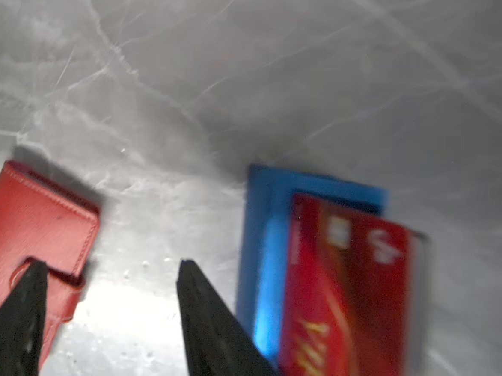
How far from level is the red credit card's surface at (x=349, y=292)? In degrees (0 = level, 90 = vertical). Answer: 63°.
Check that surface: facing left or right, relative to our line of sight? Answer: Left.
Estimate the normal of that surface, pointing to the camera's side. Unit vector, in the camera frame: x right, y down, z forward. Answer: (-0.77, -0.12, -0.63)
